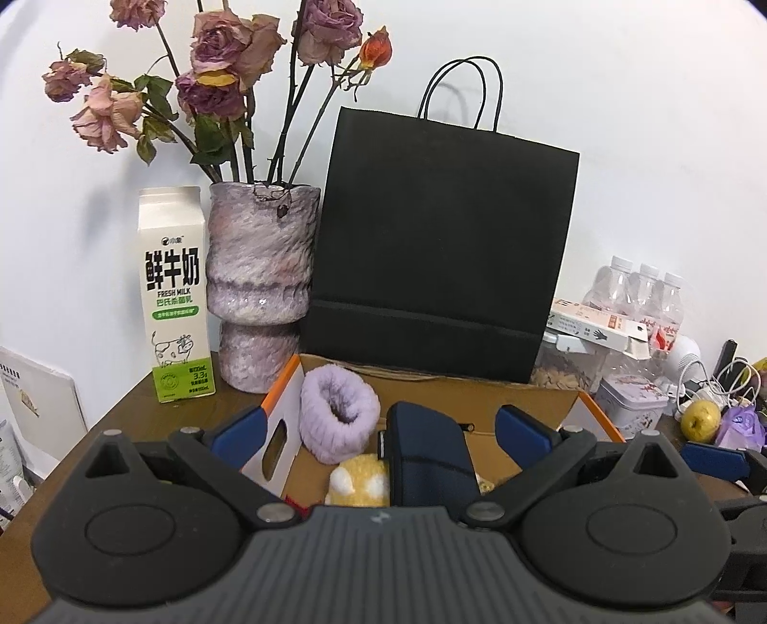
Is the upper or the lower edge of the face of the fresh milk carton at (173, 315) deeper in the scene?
the lower edge

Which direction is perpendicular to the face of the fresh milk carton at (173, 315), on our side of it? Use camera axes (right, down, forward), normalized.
[0.59, 0.32, -0.74]

